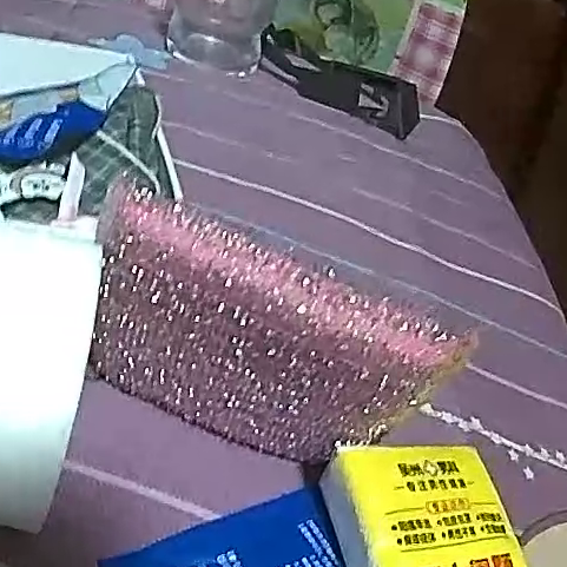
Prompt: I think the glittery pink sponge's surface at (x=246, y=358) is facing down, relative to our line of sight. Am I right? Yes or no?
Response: Yes.

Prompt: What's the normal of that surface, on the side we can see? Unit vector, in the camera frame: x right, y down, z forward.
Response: [-0.22, 0.73, -0.65]

